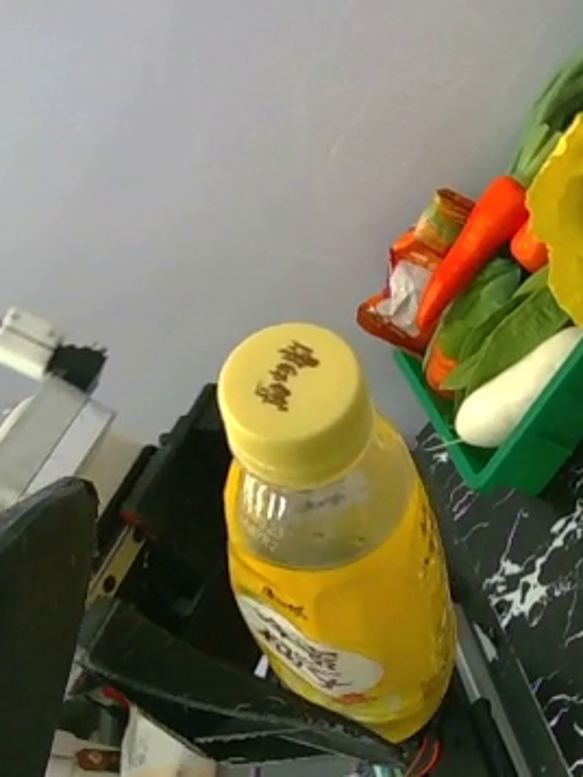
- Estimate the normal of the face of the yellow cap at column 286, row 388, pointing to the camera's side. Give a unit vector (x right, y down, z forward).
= x=-0.06, y=-0.40, z=-0.92
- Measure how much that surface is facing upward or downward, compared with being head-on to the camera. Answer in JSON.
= {"direction": "up", "degrees": 23}
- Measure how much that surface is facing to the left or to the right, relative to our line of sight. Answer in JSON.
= {"direction": "left", "degrees": 4}
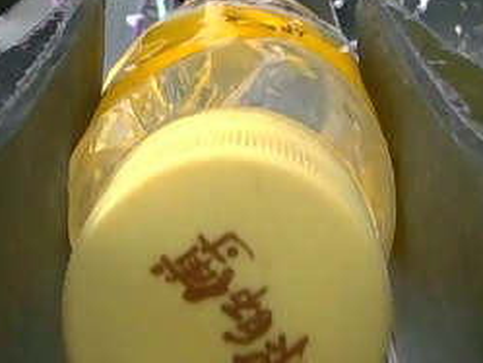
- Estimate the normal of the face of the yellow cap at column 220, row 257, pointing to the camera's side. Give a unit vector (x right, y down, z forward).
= x=-0.03, y=0.33, z=-0.94
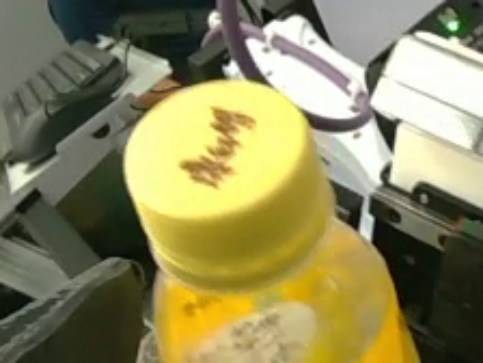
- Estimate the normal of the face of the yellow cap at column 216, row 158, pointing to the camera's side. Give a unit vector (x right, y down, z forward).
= x=-0.18, y=-0.60, z=-0.78
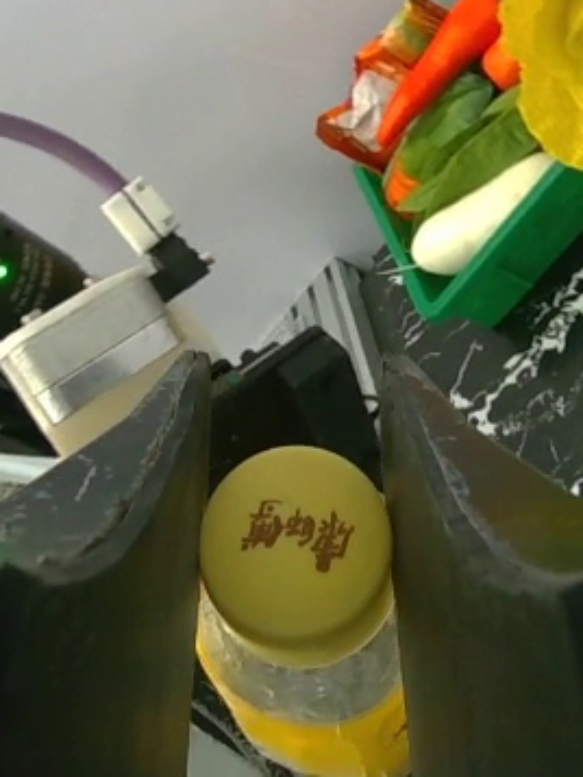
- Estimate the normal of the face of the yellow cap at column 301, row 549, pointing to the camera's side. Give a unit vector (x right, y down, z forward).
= x=-0.07, y=-0.39, z=-0.92
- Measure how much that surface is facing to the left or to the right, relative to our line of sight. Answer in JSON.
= {"direction": "left", "degrees": 4}
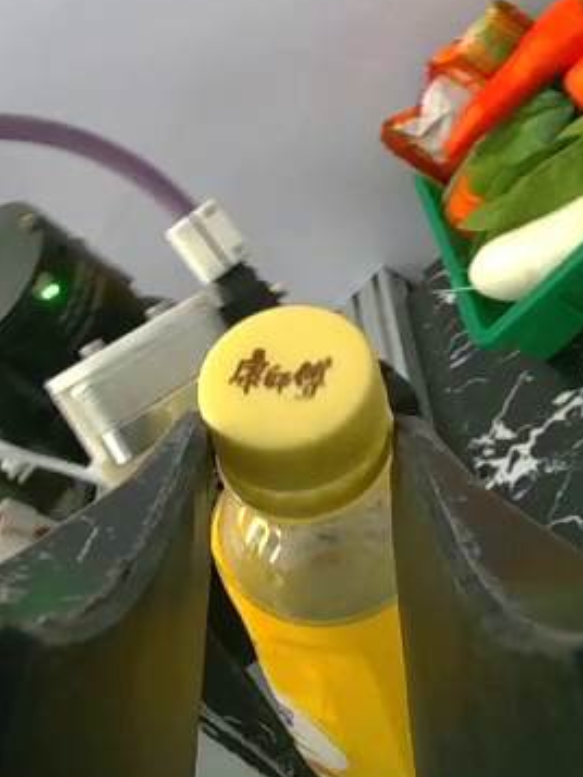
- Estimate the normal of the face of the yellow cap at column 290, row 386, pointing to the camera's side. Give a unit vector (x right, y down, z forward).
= x=-0.21, y=-0.54, z=-0.82
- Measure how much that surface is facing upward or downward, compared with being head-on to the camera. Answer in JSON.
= {"direction": "up", "degrees": 34}
